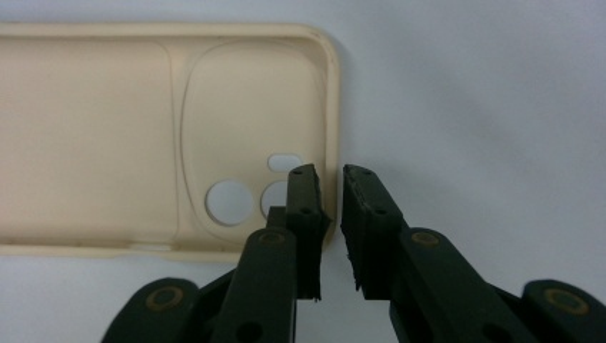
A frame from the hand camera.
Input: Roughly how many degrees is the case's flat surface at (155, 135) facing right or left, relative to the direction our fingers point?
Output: 1° left
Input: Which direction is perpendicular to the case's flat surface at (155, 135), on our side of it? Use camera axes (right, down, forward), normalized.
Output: (-0.01, 0.18, -0.98)
